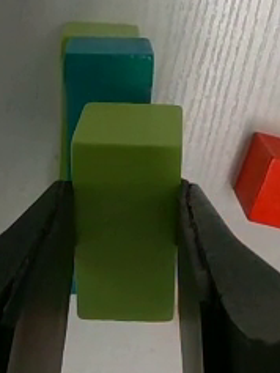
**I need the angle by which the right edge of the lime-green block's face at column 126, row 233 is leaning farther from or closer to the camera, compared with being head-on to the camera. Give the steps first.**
Normal (right, down, forward): x=-0.01, y=0.46, z=-0.89
Result: 2° closer

